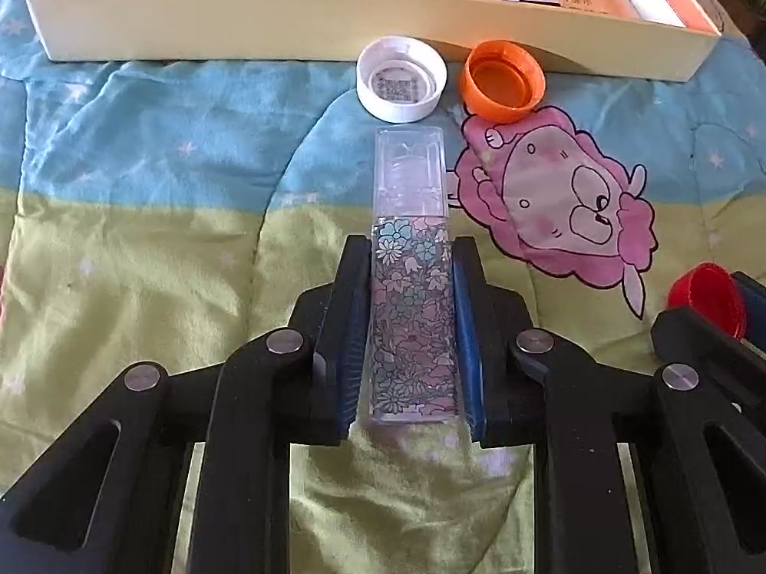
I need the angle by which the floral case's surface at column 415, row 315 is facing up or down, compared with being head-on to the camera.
Up by 9°
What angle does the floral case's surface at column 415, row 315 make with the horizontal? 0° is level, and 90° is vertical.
12°
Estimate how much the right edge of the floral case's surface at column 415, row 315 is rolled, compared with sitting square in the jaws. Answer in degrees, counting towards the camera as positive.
-2
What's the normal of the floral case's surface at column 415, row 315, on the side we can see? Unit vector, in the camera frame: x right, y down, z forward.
[-0.02, -0.22, -0.98]
